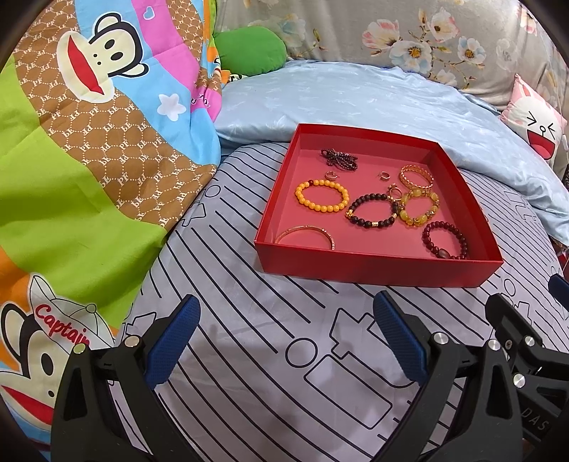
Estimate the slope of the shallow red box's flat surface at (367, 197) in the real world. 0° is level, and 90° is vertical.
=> 0°.
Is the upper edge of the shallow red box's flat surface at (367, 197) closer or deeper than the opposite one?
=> Deeper.
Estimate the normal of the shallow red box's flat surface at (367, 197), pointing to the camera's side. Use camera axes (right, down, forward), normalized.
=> x=-0.07, y=-0.64, z=-0.77
